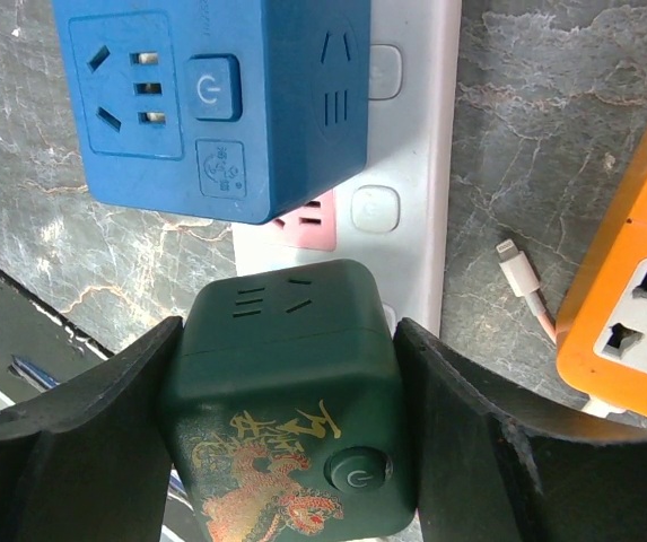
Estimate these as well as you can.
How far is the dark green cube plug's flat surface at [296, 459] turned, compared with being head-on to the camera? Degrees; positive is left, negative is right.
0

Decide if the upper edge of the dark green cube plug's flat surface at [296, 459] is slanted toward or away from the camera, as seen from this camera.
toward

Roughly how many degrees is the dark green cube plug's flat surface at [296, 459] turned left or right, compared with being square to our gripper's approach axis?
0°

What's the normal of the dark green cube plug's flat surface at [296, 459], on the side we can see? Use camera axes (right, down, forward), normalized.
[0.05, 0.37, -0.93]

